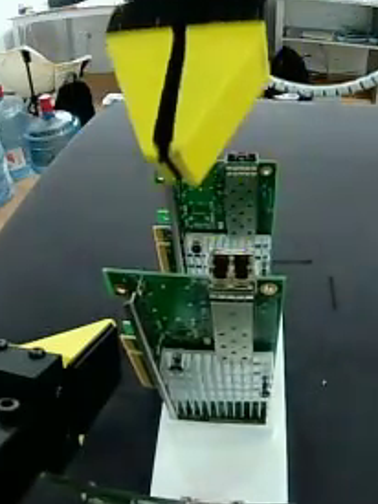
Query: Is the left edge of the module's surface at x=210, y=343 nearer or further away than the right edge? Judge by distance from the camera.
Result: further away
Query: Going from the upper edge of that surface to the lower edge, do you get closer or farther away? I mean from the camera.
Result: farther away
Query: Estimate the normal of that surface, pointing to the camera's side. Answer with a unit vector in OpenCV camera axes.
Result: x=-0.15, y=0.68, z=-0.72
